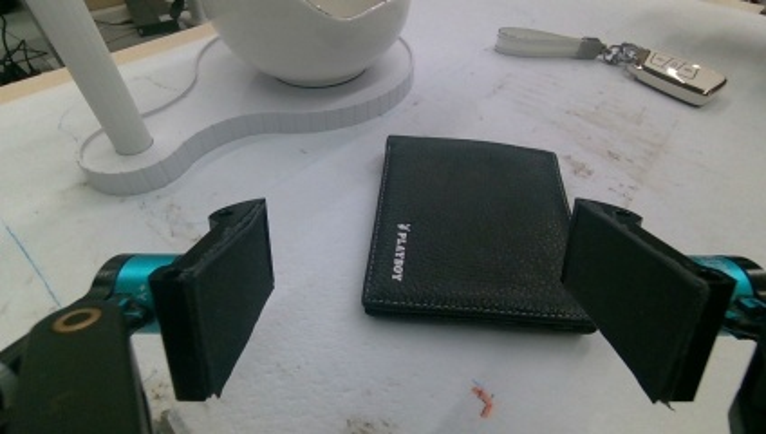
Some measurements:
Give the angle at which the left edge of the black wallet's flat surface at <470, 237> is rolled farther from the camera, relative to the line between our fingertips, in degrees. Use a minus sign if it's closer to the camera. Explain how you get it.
Normal (right, down, forward): (0.02, -0.67, -0.74)
Line between the fingertips: (1.00, 0.00, 0.00)
Result: -1
